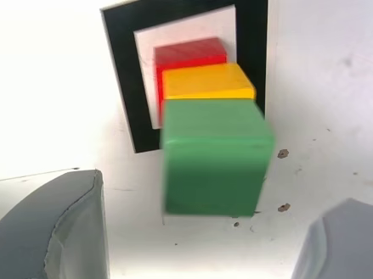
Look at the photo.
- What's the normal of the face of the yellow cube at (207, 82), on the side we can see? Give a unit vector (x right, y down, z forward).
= x=-0.01, y=-0.88, z=-0.48
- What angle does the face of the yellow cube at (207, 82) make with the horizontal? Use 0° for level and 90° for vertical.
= 90°.
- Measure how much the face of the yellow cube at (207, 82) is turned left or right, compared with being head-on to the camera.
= 1° left.
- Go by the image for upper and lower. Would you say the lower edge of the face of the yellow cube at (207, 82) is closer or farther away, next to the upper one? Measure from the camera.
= Closer.
